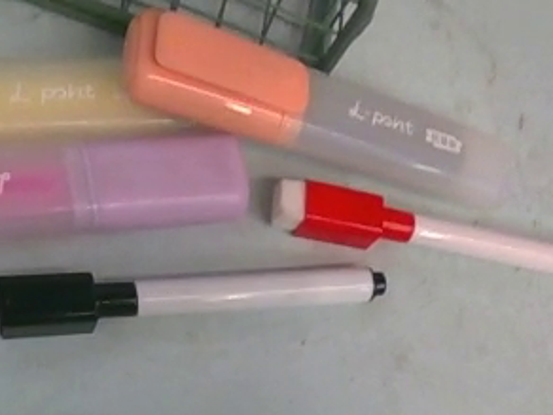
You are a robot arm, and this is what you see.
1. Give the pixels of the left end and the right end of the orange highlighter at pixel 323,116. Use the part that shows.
124,47 and 512,183
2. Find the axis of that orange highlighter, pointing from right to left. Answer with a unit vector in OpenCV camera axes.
(-0.87, -0.23, -0.43)
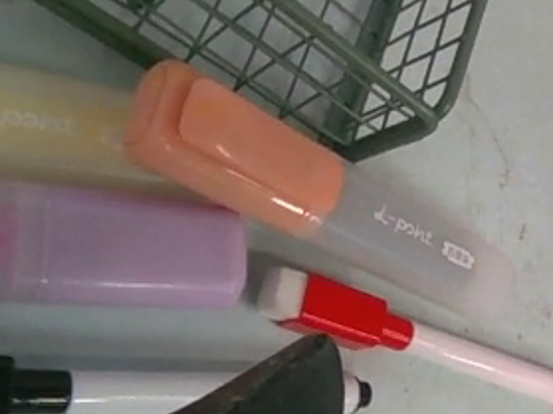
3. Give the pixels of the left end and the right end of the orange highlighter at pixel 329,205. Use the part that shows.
129,100 and 506,298
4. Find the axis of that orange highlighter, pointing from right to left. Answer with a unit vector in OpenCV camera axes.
(-0.74, -0.38, -0.56)
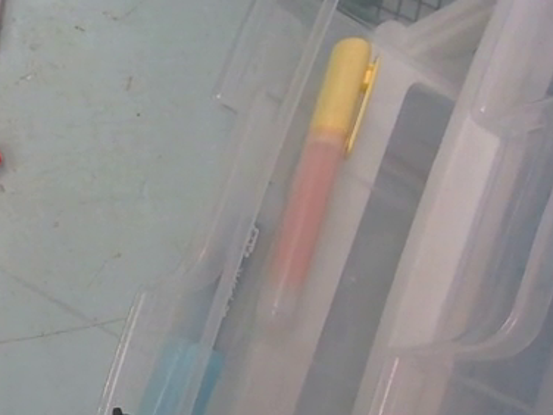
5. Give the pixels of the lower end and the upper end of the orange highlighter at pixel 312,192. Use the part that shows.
268,327 and 361,39
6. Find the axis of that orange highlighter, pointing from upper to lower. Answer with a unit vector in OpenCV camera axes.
(-0.24, 0.93, -0.29)
